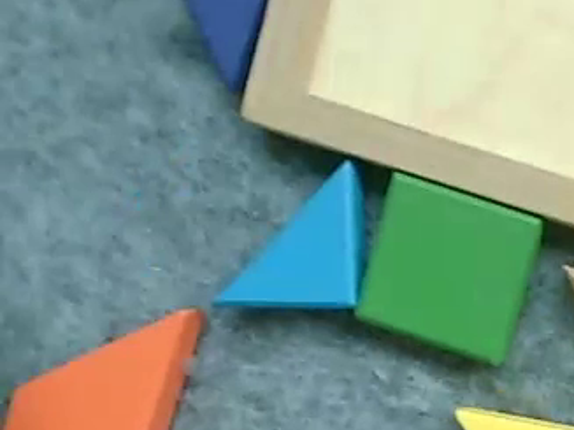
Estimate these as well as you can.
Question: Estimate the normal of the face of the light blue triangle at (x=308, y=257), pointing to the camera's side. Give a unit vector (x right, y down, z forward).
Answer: x=-0.41, y=-0.14, z=-0.90

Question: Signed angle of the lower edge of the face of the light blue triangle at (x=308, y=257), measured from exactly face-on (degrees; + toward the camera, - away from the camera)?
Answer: 6

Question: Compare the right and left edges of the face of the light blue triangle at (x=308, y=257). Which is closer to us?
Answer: The right edge

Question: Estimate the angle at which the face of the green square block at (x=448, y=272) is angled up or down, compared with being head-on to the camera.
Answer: Up by 1°

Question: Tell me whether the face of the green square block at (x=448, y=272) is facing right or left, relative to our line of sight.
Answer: Left

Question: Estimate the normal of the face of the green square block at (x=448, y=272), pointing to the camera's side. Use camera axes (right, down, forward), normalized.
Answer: x=-0.41, y=-0.08, z=-0.91

